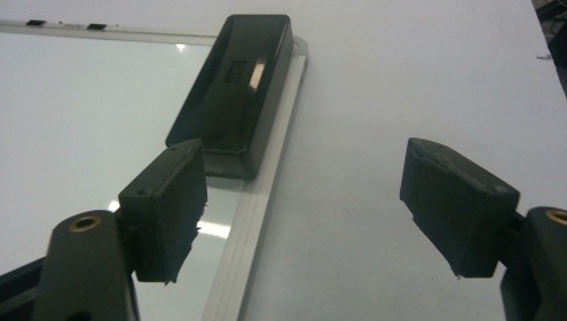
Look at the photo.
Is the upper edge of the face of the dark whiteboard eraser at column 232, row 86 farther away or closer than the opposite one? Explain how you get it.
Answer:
Normal (right, down, forward): (-0.06, -0.51, -0.86)
Result: Farther away
